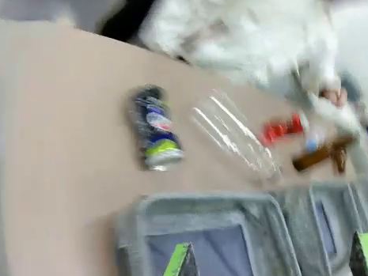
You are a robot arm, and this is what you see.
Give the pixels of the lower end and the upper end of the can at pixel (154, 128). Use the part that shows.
(167, 169) and (141, 87)

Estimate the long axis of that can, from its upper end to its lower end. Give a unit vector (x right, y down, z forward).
(0.32, 0.85, -0.41)

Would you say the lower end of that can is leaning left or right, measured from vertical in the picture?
Right

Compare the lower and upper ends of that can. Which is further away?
Upper

